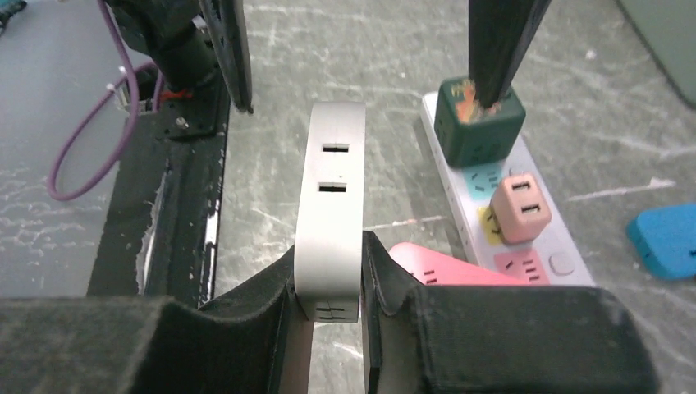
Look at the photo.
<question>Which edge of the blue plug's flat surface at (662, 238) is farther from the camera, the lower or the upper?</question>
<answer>The upper edge</answer>
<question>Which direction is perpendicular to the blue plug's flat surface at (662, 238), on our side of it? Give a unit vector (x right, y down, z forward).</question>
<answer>(-0.11, -0.47, -0.87)</answer>
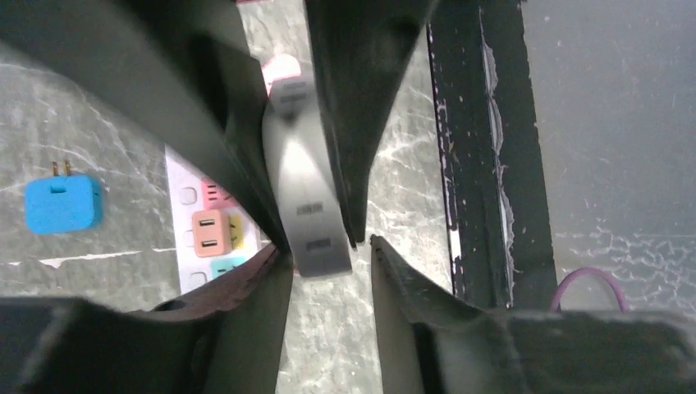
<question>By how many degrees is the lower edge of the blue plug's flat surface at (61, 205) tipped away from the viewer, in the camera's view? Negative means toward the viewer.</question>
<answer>-4</answer>
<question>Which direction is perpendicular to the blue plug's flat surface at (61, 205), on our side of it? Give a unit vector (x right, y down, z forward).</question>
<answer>(0.09, -0.08, -0.99)</answer>
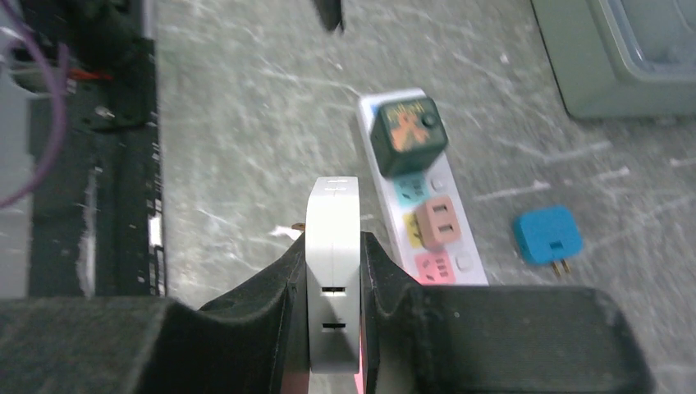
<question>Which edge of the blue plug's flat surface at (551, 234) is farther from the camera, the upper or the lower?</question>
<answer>The upper edge</answer>
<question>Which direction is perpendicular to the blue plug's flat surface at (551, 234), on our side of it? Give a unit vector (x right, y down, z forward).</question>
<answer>(0.09, -0.28, -0.96)</answer>
